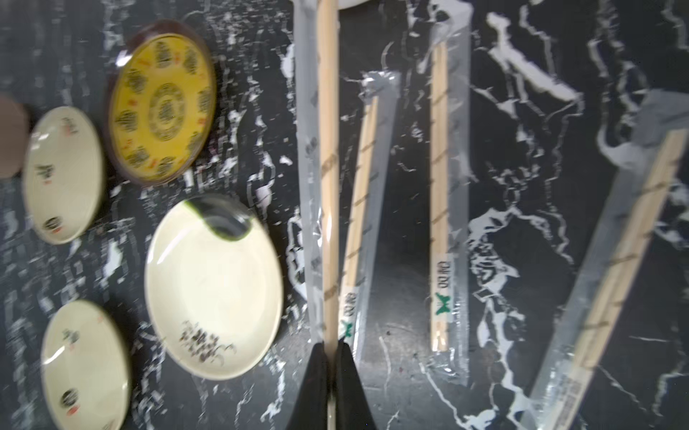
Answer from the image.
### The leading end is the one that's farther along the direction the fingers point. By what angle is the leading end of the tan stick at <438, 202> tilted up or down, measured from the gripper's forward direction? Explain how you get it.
Ends: upper <437, 42>; lower <439, 352>
Axis, lower to upper (right, down, forward): x=0.00, y=-1.00, z=0.03
Fingers: x=-0.03, y=-0.44, z=0.90
Result: Up by 62°.

